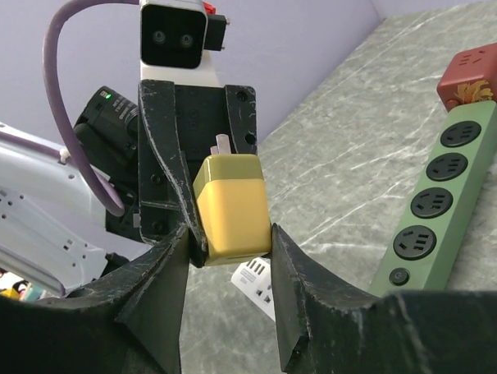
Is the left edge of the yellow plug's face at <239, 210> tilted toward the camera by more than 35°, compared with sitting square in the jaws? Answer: no
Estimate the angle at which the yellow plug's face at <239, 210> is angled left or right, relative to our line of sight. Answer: 13° right
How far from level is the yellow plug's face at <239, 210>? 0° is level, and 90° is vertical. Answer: 68°
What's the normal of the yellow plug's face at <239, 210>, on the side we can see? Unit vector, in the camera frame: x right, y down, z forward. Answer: [0.25, -0.19, -0.95]
